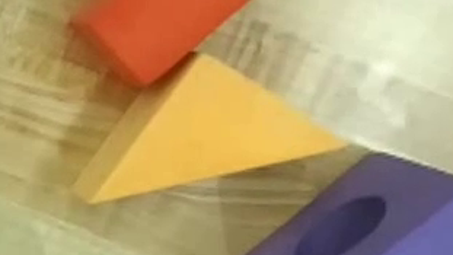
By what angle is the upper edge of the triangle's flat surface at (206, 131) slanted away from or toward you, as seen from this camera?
11° toward

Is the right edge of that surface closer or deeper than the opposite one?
Deeper

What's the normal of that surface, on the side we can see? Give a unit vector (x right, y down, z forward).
x=0.34, y=0.17, z=-0.93

